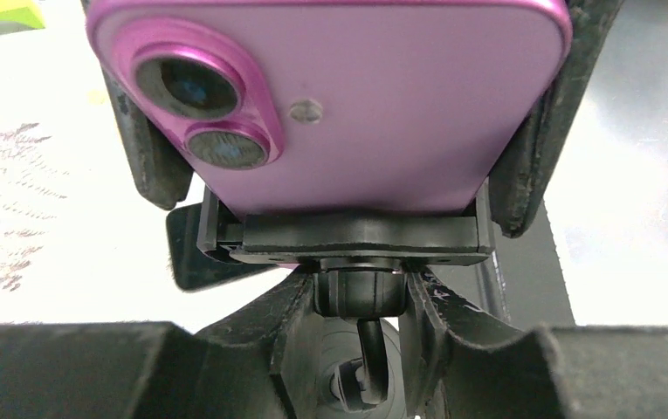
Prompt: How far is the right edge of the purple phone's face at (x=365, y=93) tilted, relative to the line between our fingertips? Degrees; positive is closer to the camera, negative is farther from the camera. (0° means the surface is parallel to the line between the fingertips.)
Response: -1

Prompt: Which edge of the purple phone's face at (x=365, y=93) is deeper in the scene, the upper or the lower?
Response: the lower edge

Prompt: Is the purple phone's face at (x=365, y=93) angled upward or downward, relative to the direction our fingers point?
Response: downward

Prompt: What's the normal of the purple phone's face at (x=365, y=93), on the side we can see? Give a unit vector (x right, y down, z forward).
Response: (-0.03, 0.89, -0.45)

